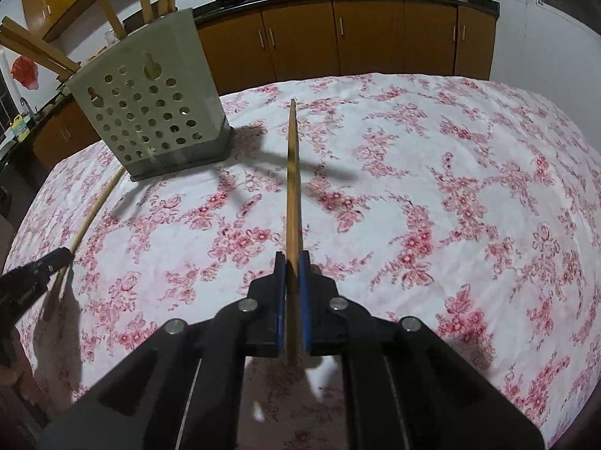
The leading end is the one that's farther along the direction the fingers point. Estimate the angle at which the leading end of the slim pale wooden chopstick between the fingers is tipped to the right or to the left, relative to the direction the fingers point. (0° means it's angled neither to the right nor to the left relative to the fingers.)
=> 0°.
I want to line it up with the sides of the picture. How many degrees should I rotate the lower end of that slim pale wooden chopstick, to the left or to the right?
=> 0°.
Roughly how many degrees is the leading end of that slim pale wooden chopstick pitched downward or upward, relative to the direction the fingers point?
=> Upward by 35°.
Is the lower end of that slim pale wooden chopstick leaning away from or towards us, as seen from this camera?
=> Towards us.
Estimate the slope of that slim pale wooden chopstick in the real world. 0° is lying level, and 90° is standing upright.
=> 0°.
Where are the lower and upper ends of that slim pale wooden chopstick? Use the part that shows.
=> x=292, y=366 and x=293, y=99
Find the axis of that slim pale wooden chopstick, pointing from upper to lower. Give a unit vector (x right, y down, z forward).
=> x=0.02, y=0.82, z=-0.57
